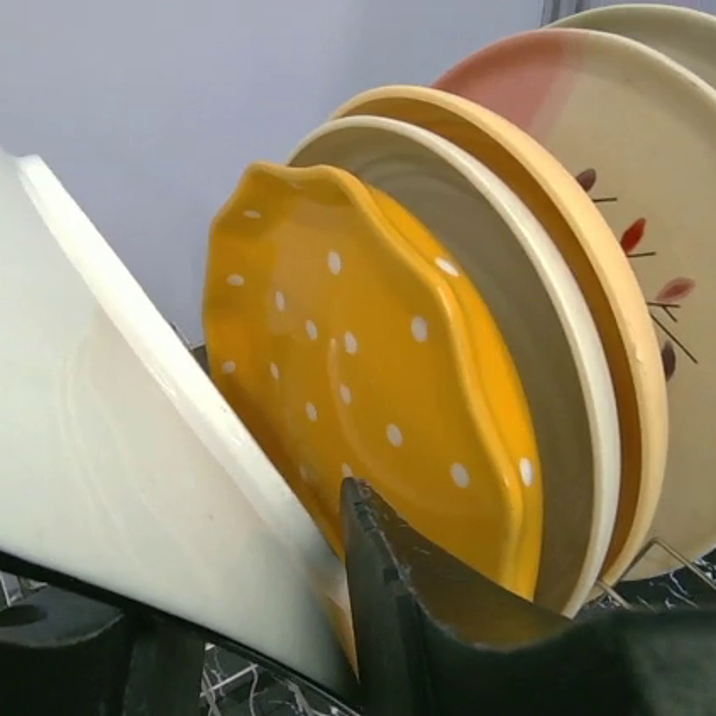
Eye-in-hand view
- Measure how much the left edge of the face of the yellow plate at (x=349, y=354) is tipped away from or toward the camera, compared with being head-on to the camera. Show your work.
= Normal (right, down, forward): x=-0.80, y=0.09, z=-0.59
Result: 54 degrees away.
